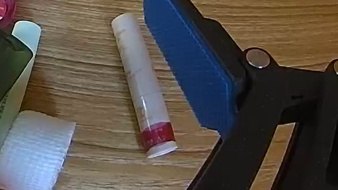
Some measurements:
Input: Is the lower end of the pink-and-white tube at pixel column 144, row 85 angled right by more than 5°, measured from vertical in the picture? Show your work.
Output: Ends: lower column 162, row 155; upper column 122, row 14
Result: Yep.
